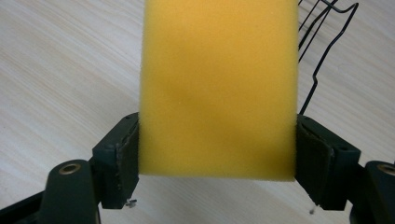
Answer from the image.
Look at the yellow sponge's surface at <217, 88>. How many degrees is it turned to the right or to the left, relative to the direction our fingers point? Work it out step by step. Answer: Normal (right, down, forward): x=-0.01, y=0.00, z=-1.00
Fingers: x=-0.01, y=-0.31, z=0.95
Result: 1 degree left
